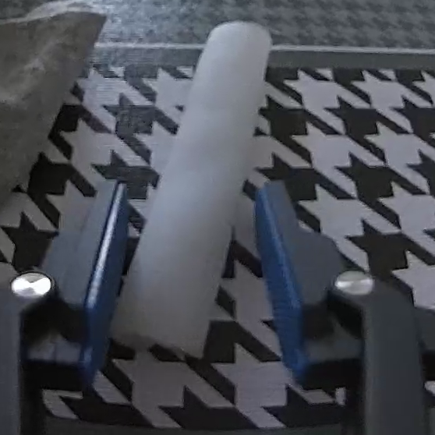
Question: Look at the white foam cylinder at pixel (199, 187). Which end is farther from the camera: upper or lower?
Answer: upper

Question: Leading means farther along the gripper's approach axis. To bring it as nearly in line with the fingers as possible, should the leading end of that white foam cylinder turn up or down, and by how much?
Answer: turn it 34° down

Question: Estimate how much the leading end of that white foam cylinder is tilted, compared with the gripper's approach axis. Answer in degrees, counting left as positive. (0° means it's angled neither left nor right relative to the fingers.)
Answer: -17

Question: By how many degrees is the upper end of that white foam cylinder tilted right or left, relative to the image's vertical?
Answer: 16° right

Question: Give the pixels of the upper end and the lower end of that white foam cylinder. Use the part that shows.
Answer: (244, 21) and (152, 350)

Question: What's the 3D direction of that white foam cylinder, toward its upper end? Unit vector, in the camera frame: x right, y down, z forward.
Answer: x=0.22, y=-0.89, z=0.41

